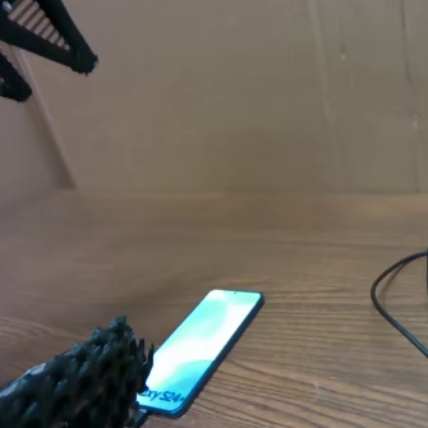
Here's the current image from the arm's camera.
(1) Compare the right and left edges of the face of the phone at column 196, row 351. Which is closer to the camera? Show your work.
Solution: Normal (right, down, forward): x=-0.30, y=-0.87, z=-0.39
Result: right
